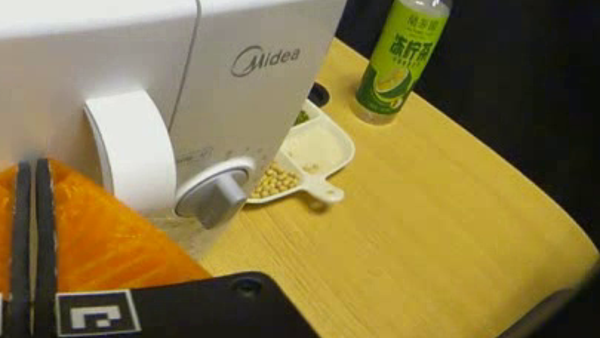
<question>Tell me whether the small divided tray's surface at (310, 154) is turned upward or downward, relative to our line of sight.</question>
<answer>Up.</answer>
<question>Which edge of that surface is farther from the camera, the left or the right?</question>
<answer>Right.</answer>
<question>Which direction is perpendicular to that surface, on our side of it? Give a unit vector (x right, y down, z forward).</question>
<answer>x=0.39, y=-0.58, z=-0.72</answer>
